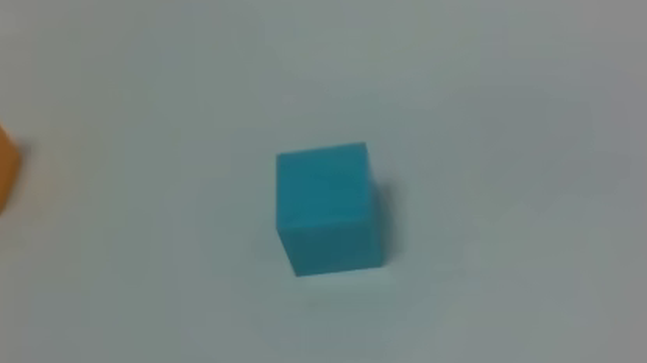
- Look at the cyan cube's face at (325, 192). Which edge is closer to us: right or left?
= the right edge
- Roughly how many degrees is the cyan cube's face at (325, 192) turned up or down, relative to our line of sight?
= 36 degrees up
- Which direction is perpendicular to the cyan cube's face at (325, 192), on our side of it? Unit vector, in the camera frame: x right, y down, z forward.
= [-0.17, -0.59, -0.79]
